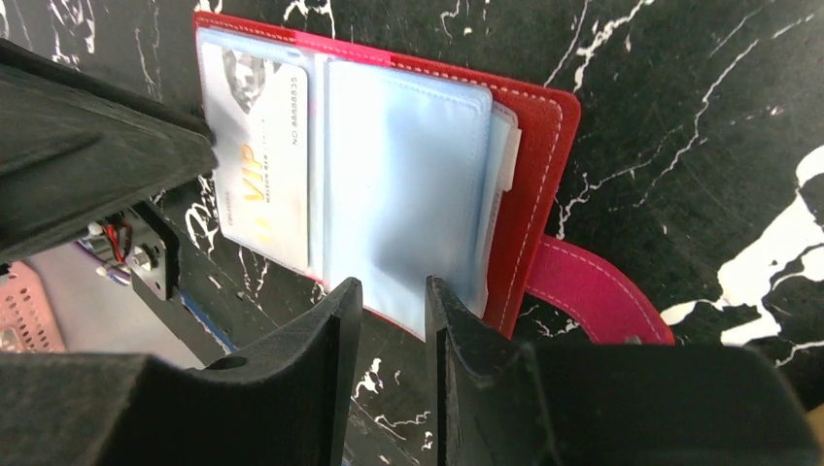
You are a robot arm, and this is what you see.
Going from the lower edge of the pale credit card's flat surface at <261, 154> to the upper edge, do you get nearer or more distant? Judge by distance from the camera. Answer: nearer
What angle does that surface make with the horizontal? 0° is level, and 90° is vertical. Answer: 3 degrees
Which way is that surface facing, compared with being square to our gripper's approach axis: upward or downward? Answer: up
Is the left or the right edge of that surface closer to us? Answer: right
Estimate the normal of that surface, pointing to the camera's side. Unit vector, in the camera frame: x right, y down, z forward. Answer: x=-0.50, y=0.38, z=-0.78
